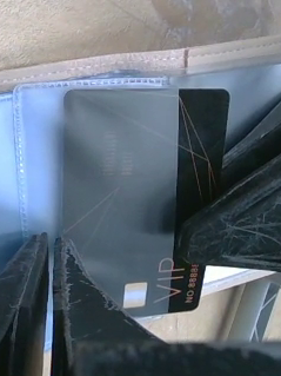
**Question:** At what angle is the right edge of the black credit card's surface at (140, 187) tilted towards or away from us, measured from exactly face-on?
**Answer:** 20° away

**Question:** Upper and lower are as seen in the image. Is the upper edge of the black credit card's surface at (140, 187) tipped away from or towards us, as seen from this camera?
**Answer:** Towards

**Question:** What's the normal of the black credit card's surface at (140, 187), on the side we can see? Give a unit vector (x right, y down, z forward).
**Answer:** [0.32, 0.36, -0.88]

